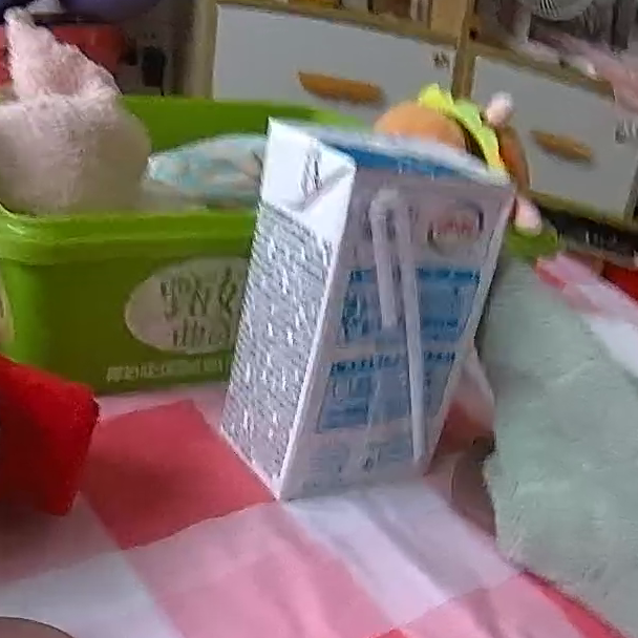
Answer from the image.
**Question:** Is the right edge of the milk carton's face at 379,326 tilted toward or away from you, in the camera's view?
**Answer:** away

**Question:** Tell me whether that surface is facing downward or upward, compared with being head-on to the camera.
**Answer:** down

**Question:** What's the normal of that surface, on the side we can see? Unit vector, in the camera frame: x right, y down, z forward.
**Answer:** [0.54, 0.43, -0.72]

